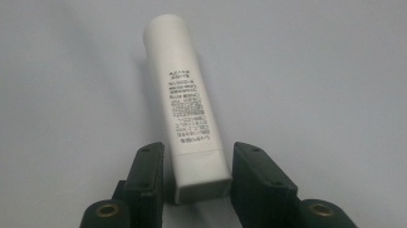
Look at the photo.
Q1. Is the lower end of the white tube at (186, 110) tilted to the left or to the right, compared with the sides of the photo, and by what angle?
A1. 14 degrees to the right.

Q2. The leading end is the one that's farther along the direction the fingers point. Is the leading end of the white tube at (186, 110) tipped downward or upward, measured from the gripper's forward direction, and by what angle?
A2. 43 degrees upward.

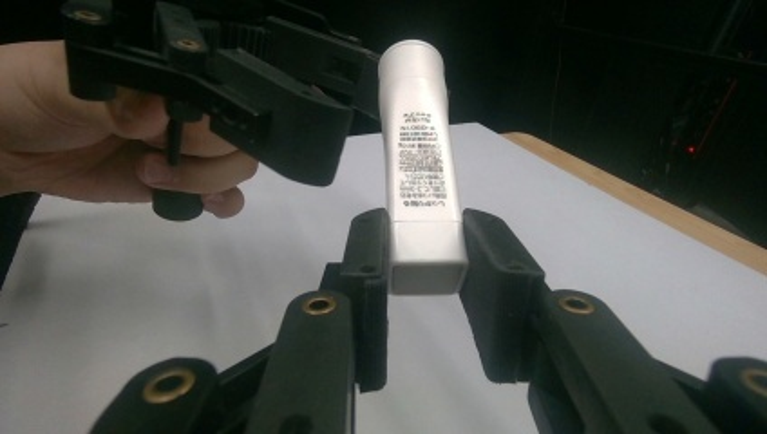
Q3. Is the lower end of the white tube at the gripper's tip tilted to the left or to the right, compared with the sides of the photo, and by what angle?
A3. 4 degrees to the right.

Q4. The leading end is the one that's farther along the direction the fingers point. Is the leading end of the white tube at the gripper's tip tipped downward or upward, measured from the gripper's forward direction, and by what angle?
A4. 38 degrees upward.

